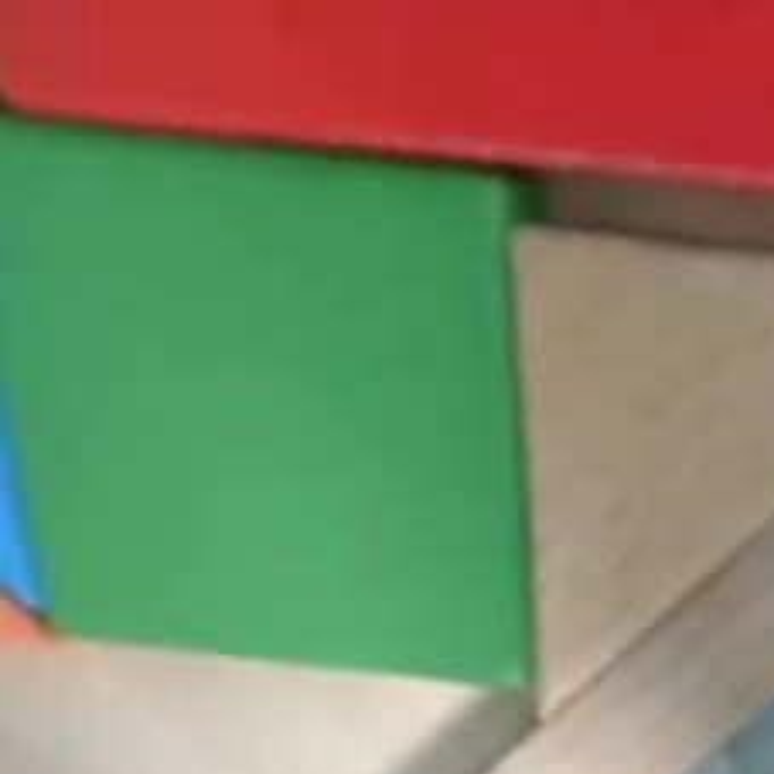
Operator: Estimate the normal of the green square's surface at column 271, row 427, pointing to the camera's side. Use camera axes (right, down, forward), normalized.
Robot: [-0.44, 0.16, -0.88]
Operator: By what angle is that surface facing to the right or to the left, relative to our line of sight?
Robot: To the left by 30°
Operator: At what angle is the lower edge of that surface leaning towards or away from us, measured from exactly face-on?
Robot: Away from us by 13°
